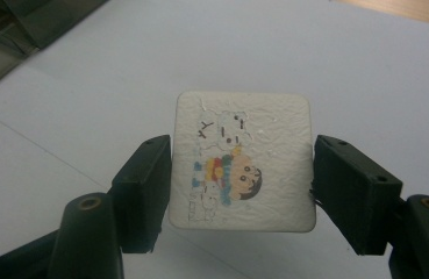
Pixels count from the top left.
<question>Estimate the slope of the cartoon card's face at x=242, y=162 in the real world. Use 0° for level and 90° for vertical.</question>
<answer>15 degrees</answer>
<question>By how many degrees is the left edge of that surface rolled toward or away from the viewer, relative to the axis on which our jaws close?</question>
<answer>4 degrees toward the viewer</answer>
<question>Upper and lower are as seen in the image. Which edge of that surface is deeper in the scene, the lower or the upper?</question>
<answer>the upper edge</answer>
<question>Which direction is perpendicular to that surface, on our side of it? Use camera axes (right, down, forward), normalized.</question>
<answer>x=0.05, y=-0.30, z=-0.95</answer>
